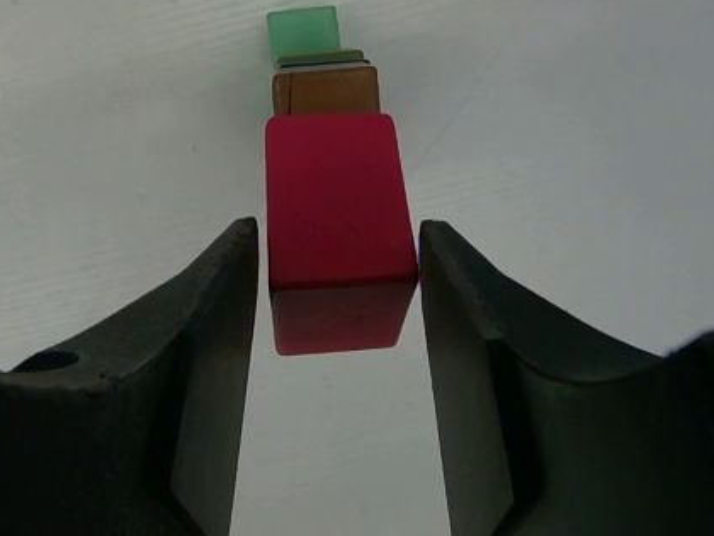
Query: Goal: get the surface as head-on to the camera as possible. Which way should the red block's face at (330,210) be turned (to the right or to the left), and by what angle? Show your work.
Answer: Normal (right, down, forward): [0.04, -0.38, -0.92]
Result: 0 degrees
